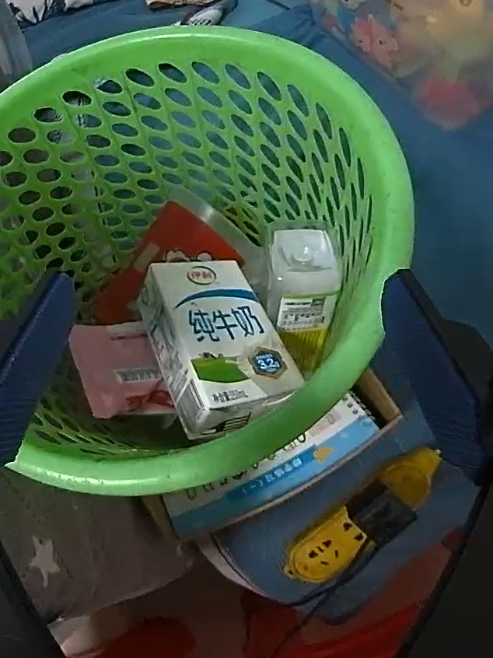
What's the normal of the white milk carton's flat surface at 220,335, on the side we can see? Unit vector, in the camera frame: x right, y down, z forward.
[0.13, -0.61, -0.78]
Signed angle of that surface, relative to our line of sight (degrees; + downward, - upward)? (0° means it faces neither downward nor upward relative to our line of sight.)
-37
